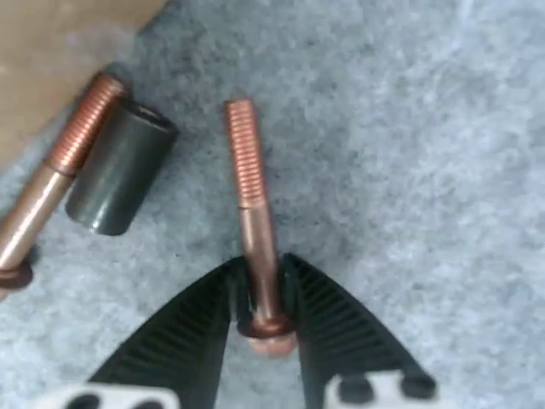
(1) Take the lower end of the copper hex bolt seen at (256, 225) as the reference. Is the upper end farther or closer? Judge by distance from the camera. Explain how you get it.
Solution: Ends: upper (237, 99); lower (275, 356)
Axis, lower to upper (right, down, forward): (-0.14, -0.98, -0.17)
Result: Closer
